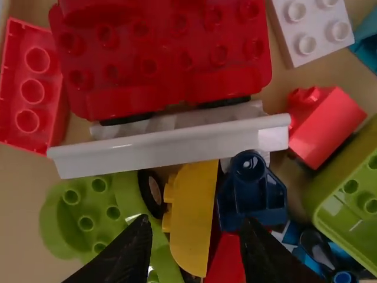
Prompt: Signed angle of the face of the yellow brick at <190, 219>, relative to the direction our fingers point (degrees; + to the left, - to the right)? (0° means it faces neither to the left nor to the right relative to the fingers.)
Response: 5

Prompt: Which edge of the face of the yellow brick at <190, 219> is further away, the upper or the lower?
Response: the lower edge

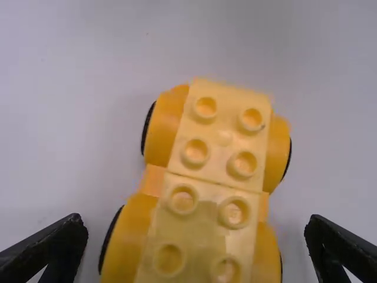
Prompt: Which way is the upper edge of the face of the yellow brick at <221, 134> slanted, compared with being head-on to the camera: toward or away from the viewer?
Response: away from the viewer

